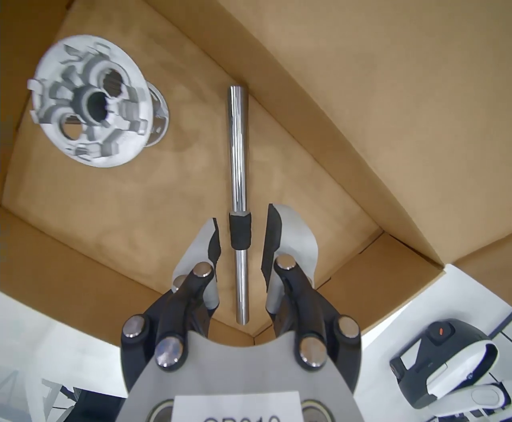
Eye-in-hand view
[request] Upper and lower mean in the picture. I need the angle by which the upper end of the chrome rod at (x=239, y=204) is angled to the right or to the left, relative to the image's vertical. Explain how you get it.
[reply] Ends: upper (x=236, y=85); lower (x=242, y=325)
Result: 2° to the left
